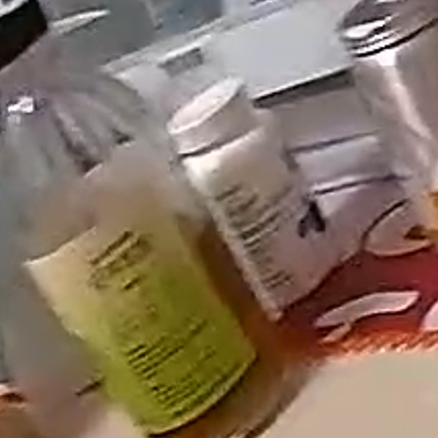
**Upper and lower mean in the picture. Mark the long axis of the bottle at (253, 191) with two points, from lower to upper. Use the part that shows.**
(308, 295) and (202, 86)

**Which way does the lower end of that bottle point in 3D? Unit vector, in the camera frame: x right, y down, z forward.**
x=0.52, y=0.82, z=0.24

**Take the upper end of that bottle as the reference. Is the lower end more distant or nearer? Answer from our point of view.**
More distant.

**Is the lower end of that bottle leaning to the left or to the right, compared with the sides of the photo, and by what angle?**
27° to the right.

